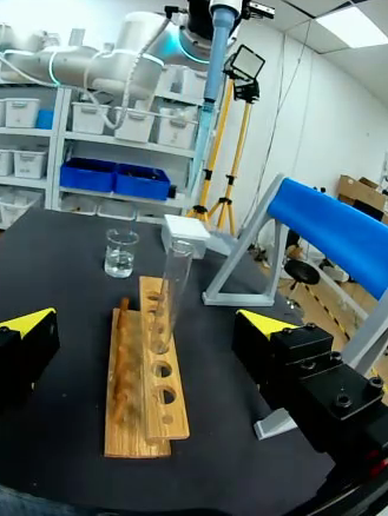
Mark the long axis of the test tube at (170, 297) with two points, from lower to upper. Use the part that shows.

(156, 353) and (183, 241)

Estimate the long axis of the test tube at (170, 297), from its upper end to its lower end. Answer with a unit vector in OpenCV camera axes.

[-0.21, 0.85, 0.48]

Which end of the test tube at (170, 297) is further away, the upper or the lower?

Lower

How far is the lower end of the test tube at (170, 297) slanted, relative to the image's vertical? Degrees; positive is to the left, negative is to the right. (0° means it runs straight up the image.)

13

